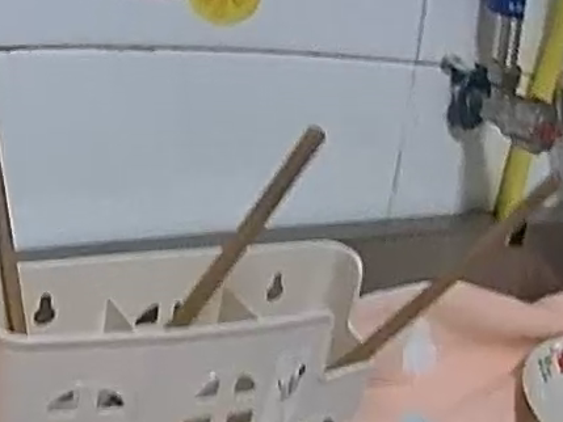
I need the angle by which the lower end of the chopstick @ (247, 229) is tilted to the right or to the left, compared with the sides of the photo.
To the left by 36 degrees.
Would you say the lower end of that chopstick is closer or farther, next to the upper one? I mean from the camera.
Farther.
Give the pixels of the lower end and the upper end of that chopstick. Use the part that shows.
(173, 330) and (319, 127)
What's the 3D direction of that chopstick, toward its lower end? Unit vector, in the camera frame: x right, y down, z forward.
(-0.59, 0.79, 0.14)
